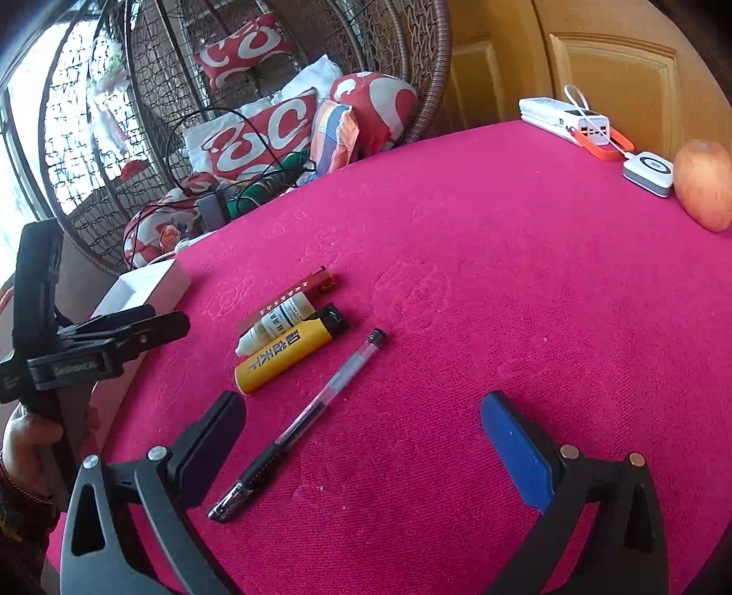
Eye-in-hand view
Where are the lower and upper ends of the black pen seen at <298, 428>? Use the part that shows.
<214, 522> and <381, 329>
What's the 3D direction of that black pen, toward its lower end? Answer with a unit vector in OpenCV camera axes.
x=-0.61, y=0.68, z=-0.41
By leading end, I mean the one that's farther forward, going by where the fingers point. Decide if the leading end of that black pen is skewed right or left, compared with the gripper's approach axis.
Right
